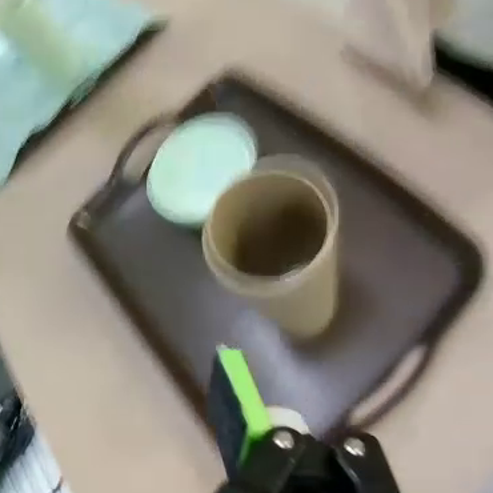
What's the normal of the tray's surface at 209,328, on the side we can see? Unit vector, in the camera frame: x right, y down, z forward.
[-0.26, -0.40, -0.88]
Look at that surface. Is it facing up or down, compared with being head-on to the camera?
up
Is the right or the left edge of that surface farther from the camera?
the left edge
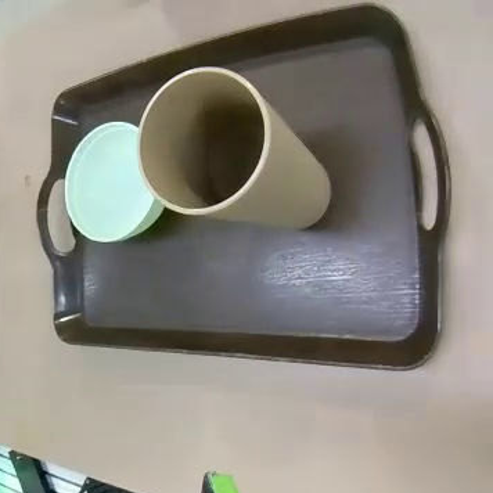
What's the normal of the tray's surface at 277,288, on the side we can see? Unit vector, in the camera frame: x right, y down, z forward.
[-0.42, -0.09, -0.90]
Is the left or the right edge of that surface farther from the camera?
the left edge
